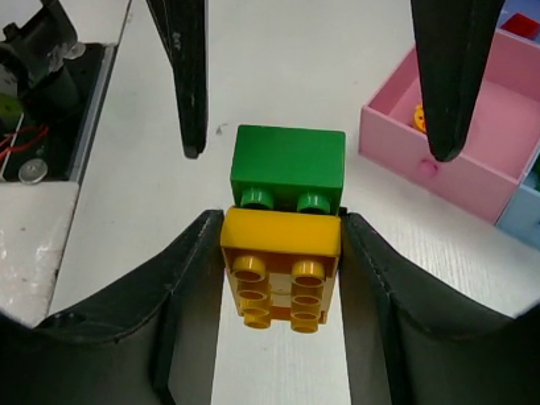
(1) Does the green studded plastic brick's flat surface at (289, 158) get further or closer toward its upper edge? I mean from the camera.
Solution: further
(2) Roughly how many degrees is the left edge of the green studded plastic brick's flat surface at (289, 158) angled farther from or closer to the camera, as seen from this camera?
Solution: farther by 1 deg
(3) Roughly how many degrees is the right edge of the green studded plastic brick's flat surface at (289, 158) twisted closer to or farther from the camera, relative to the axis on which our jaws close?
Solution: 0 deg
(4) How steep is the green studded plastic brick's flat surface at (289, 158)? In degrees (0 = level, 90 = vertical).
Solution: 3 deg
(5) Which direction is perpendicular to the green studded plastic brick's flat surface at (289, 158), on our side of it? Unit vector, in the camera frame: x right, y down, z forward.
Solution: x=-0.05, y=-0.45, z=-0.89
